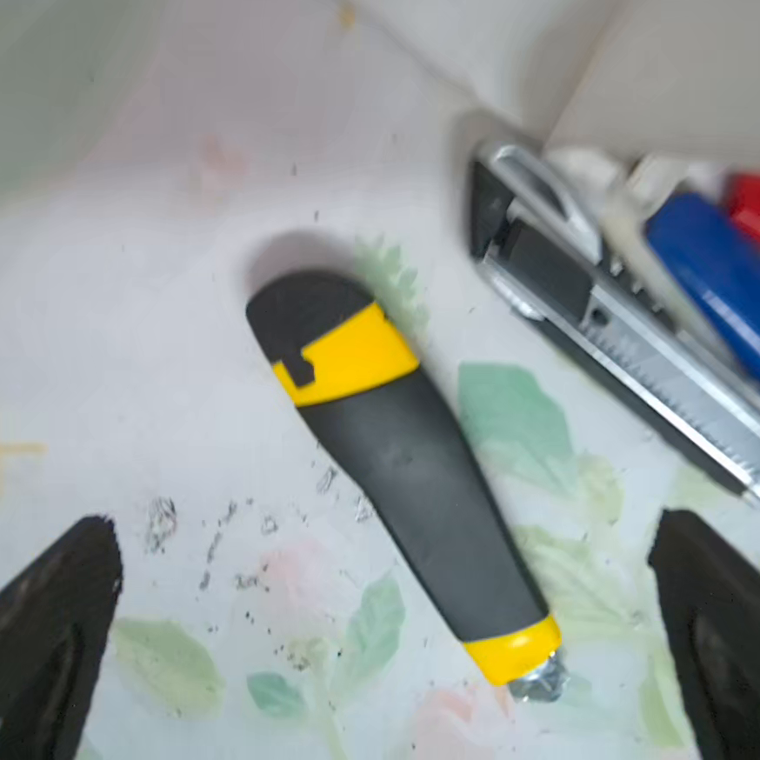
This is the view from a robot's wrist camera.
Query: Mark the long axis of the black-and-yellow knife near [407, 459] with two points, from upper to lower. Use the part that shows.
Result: [289, 269] and [556, 698]
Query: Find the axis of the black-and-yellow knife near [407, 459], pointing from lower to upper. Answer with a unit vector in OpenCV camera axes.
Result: x=-0.54, y=-0.79, z=-0.29
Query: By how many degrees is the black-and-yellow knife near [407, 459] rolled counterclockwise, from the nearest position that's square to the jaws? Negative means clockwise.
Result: 34
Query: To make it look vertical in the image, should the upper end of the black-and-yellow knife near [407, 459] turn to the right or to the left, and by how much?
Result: Turn it right by 32 deg.
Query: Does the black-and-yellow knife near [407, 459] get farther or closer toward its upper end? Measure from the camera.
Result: Closer.
